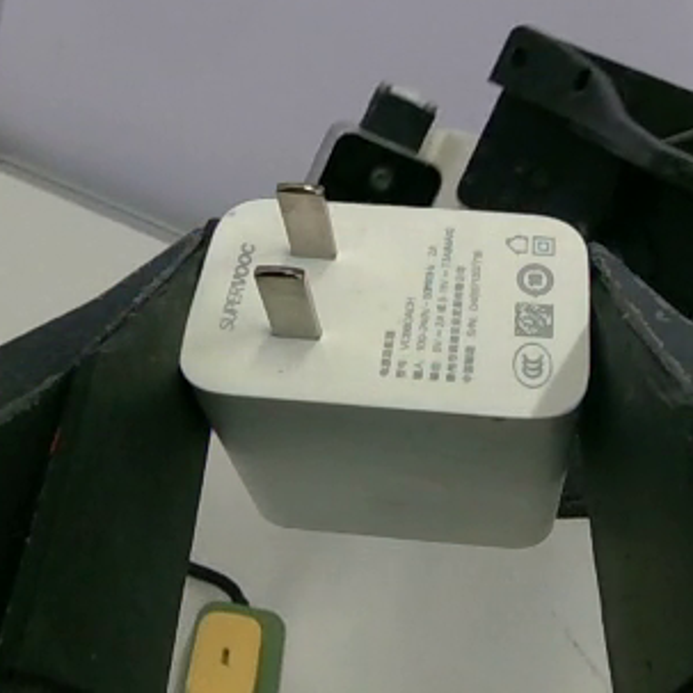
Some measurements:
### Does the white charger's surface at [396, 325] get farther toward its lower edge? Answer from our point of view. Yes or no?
no

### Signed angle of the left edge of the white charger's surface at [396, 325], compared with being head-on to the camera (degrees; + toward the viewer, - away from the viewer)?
-5

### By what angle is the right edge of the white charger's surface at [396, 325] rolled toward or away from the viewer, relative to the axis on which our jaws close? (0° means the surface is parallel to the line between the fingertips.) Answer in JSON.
{"direction": "toward", "degrees": 2}

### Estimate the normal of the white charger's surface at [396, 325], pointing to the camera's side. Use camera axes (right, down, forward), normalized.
(-0.12, -0.48, -0.87)

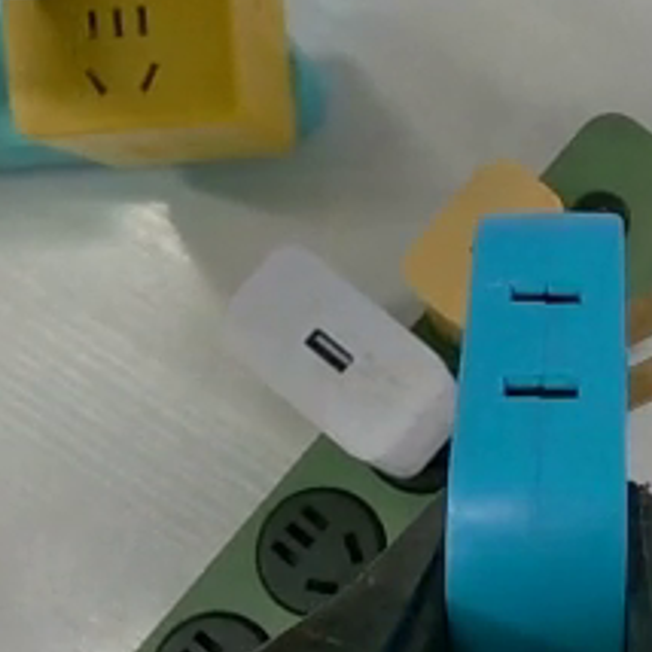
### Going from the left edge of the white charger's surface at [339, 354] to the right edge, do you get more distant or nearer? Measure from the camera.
nearer

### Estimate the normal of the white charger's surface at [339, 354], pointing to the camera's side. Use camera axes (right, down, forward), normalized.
(-0.24, -0.21, -0.95)

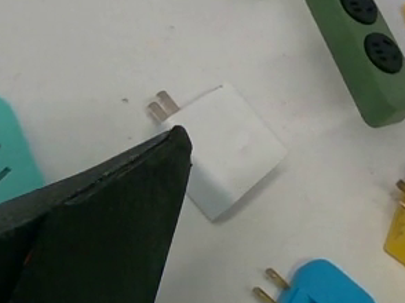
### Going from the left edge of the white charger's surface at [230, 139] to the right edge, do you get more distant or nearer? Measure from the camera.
more distant

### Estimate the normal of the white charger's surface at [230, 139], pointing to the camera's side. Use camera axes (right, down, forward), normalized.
(0.40, -0.41, -0.82)

